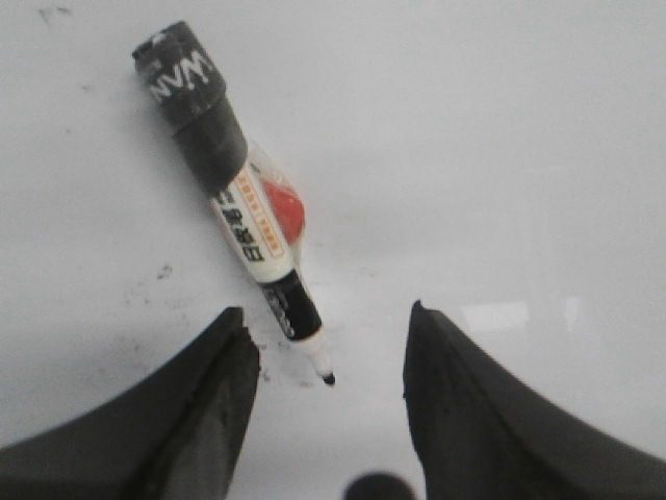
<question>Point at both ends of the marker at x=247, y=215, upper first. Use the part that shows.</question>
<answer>x=157, y=30 and x=330, y=385</answer>
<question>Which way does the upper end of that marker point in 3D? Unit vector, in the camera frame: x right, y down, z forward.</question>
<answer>(-0.32, -0.80, -0.51)</answer>
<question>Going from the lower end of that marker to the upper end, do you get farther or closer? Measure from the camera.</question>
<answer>Closer</answer>
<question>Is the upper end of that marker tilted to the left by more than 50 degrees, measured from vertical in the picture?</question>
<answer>No</answer>
